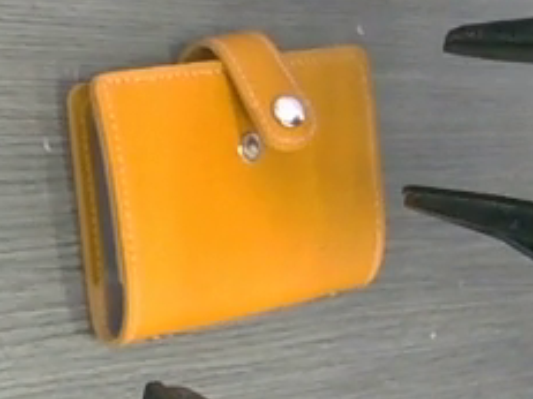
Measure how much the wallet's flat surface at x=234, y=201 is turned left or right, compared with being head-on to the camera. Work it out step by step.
Normal (right, down, forward): (0.70, -0.06, -0.71)
Result: 43 deg right
